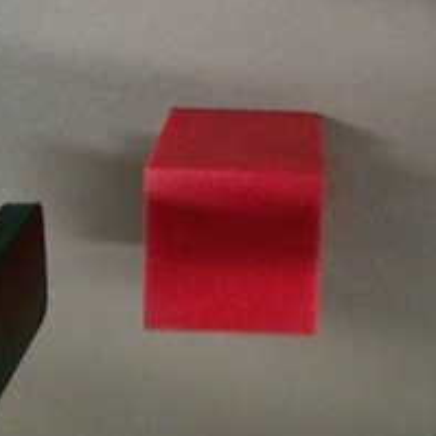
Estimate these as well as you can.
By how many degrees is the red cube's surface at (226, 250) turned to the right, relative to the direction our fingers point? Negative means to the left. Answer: 0
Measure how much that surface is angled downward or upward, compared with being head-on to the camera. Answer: Downward by 26°
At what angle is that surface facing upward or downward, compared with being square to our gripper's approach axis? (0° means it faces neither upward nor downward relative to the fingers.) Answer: Downward by 2°
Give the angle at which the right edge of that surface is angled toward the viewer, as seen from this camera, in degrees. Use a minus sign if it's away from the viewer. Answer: 6
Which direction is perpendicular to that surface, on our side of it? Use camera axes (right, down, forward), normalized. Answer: (-0.10, 0.41, -0.91)
